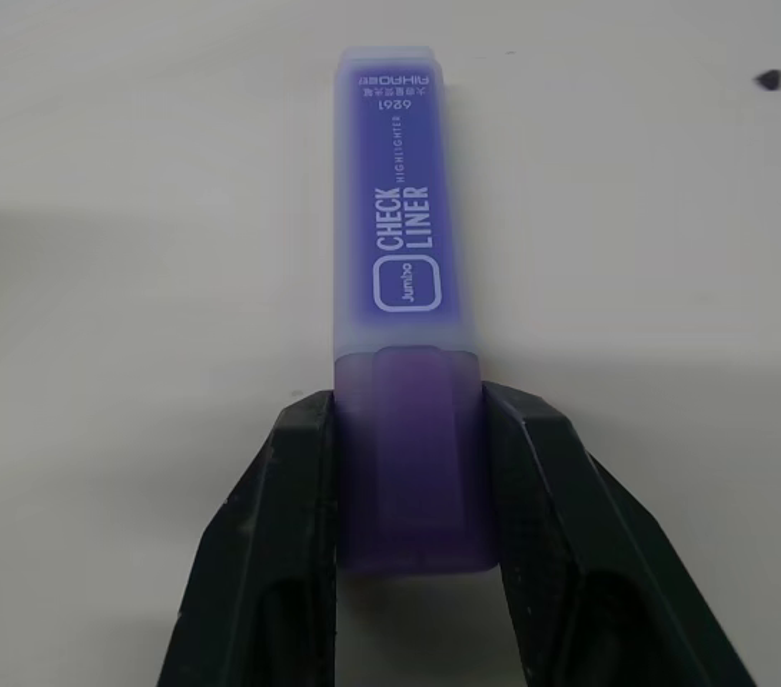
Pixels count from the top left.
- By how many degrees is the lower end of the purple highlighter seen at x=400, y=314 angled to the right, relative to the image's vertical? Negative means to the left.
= 3
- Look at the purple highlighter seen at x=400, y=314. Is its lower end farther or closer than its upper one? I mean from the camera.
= Closer
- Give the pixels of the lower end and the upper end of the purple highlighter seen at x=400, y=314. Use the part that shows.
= x=416, y=574 and x=384, y=45
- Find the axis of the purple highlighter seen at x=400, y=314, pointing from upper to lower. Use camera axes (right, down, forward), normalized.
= x=0.05, y=0.92, z=-0.39
